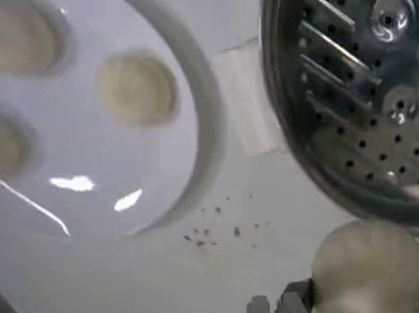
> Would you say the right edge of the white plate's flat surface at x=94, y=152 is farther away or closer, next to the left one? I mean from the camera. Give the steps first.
Normal (right, down, forward): [-0.28, 0.25, -0.93]
Result: Closer
